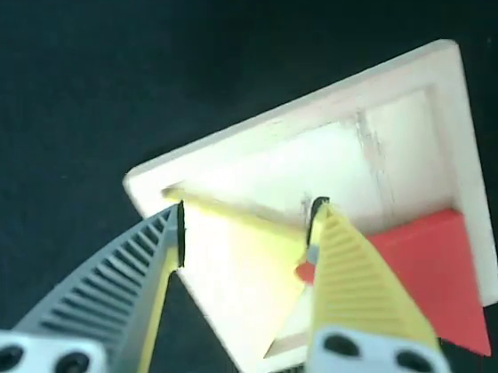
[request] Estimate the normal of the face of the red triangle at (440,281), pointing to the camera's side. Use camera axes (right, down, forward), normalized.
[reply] [0.10, 0.44, -0.89]
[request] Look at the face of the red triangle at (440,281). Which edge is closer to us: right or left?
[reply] the left edge
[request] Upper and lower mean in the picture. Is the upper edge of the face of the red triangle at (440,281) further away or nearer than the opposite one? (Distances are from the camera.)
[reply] nearer
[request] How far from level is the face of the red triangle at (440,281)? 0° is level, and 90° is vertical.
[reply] 3°
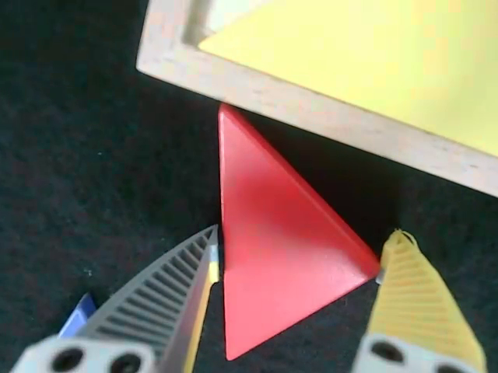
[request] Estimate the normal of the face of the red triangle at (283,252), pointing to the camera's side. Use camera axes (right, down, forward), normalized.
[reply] [-0.15, 0.38, -0.91]
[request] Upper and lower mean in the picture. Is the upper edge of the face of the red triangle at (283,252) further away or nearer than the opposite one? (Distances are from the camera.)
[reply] nearer
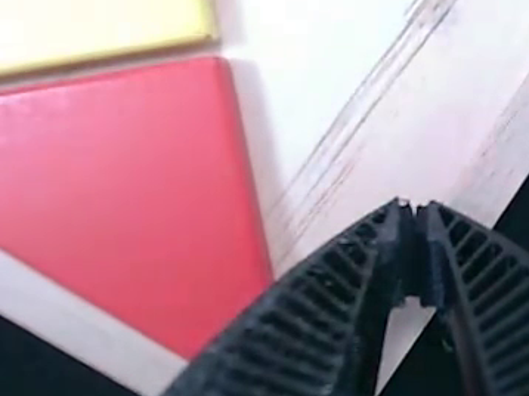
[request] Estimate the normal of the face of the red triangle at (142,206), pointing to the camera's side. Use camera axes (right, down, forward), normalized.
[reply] [-0.17, 0.16, -0.97]
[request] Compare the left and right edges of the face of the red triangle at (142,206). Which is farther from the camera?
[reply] the left edge
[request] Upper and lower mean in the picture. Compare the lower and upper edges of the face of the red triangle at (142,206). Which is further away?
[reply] the lower edge
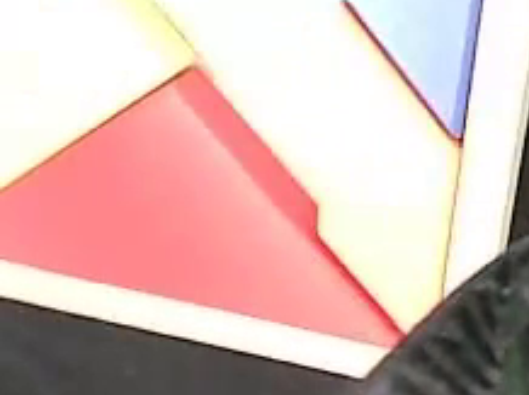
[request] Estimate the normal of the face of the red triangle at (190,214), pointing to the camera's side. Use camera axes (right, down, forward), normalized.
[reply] [-0.41, 0.51, -0.76]
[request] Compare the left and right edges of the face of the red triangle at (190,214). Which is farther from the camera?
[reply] the left edge
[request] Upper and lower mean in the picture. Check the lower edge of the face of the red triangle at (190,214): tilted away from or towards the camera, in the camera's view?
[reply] away from the camera
